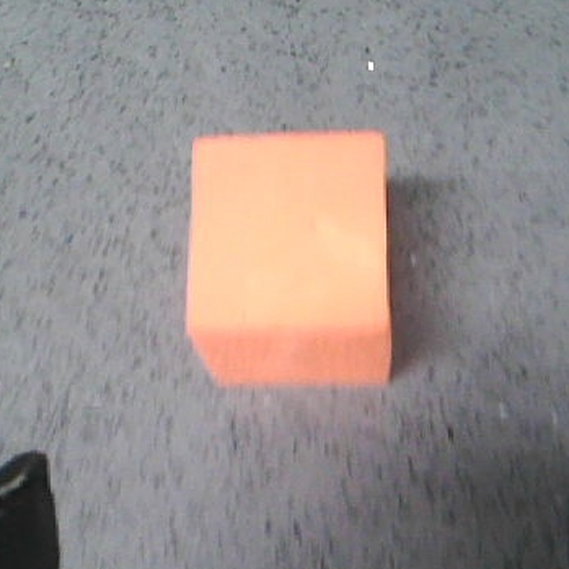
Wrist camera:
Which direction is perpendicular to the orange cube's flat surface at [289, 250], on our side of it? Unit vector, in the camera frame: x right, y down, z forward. (-0.08, -0.39, -0.92)
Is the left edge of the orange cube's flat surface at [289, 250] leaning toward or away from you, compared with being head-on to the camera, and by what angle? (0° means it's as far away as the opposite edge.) 4° away
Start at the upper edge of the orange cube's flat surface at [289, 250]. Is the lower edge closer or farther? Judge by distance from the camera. closer
